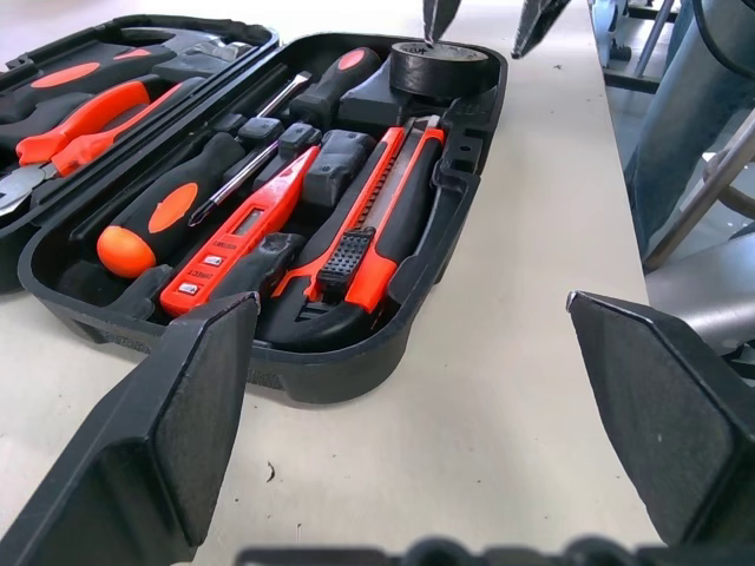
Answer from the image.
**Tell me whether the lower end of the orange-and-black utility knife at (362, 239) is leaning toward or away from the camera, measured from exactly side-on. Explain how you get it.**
Ends: lower (292, 358); upper (435, 116)
Axis, upper to lower (right, down, forward): x=-0.34, y=0.67, z=-0.66
Result: Toward

